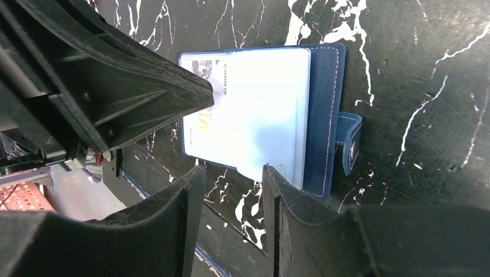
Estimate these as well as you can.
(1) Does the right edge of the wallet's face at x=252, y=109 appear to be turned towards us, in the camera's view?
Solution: Yes.
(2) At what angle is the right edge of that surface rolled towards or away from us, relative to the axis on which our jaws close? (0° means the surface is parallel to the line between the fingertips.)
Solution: Towards by 41 degrees.
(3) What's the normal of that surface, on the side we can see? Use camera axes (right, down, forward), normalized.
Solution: (-0.64, 0.18, -0.75)
